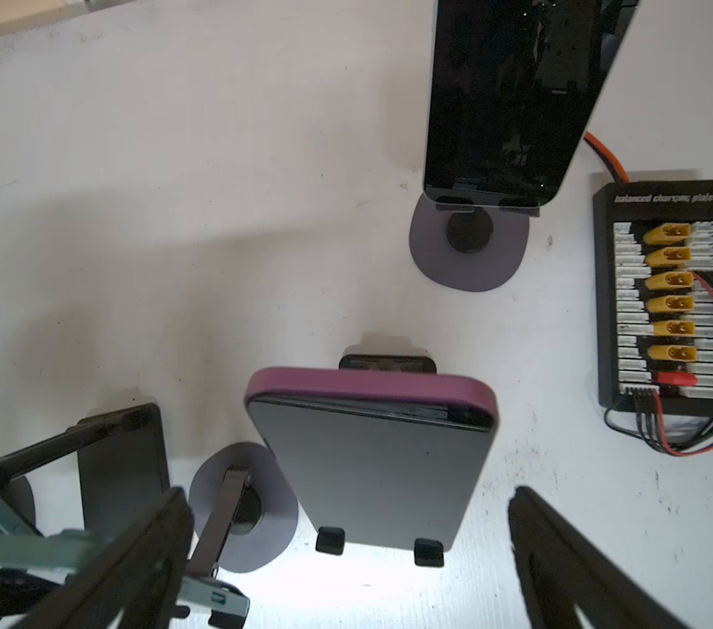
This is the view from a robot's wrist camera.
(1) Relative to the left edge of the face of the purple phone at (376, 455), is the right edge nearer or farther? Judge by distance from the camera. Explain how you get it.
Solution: Normal (right, down, forward): [-0.11, 0.74, -0.67]
Result: Nearer
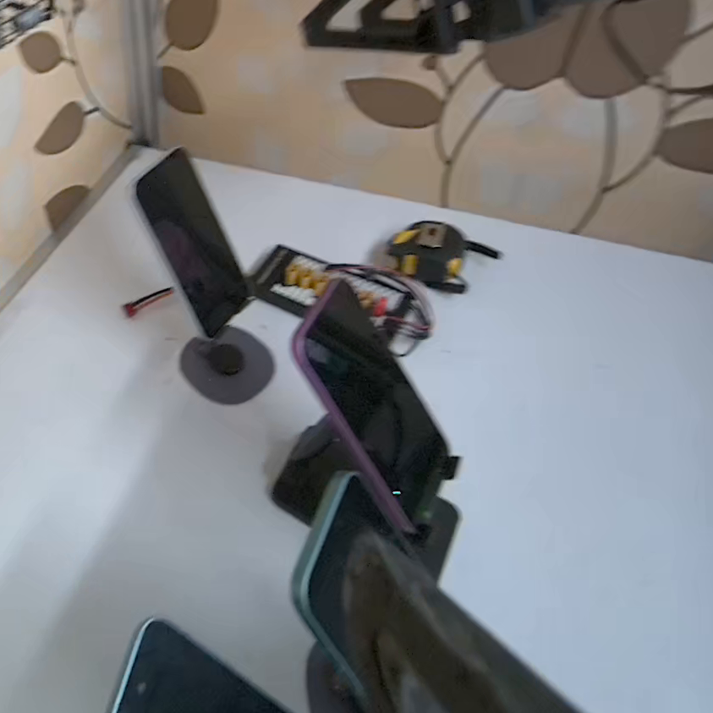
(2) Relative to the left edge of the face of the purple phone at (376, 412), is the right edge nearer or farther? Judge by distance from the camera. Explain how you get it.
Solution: Normal (right, down, forward): [0.83, -0.06, -0.55]
Result: Farther
